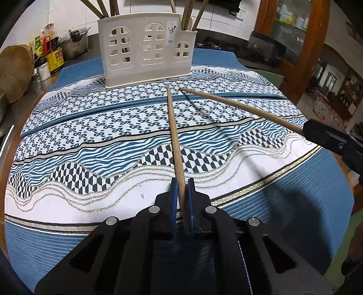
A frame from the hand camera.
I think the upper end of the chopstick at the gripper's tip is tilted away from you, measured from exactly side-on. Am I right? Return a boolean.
True

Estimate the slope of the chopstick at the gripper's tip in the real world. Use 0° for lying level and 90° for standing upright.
1 degree

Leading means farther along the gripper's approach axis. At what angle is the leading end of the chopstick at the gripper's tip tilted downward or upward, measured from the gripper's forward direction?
Upward by 37 degrees

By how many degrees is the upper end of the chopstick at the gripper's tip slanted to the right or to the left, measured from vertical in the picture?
To the left by 8 degrees

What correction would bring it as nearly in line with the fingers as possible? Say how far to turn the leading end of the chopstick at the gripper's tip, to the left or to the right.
Turn it to the right by 9 degrees

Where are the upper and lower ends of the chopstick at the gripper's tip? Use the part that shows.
168,84 and 188,234

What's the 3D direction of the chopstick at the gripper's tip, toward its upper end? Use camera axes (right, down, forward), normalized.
x=-0.13, y=-0.78, z=0.61

